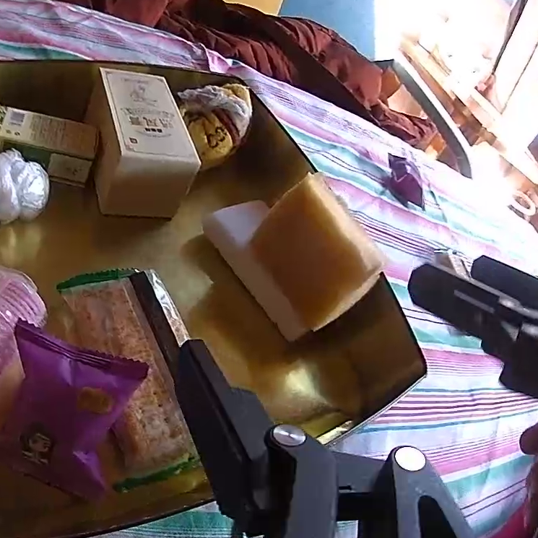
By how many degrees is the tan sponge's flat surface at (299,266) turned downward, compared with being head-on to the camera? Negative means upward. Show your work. Normal (right, down, forward): [-0.51, 0.19, -0.84]
Result: 12
